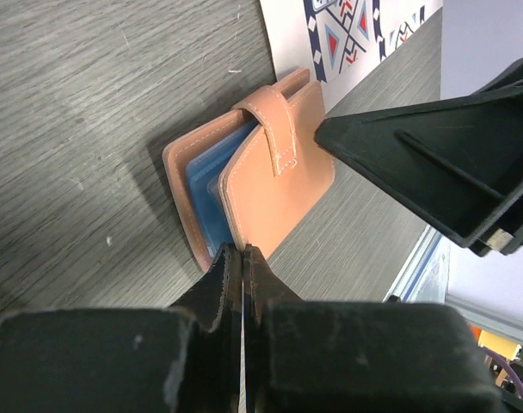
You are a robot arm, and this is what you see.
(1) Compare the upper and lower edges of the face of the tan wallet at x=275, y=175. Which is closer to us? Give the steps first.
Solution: Normal (right, down, forward): (0.84, 0.16, -0.52)
Result: upper
